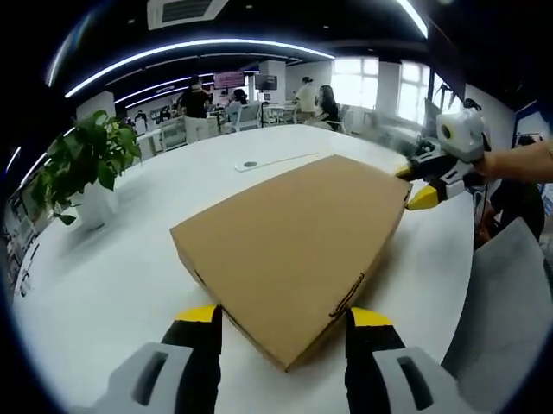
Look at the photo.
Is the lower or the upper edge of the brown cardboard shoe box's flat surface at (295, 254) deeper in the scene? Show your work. Normal (right, down, forward): x=-0.01, y=-0.82, z=-0.58
Result: the upper edge
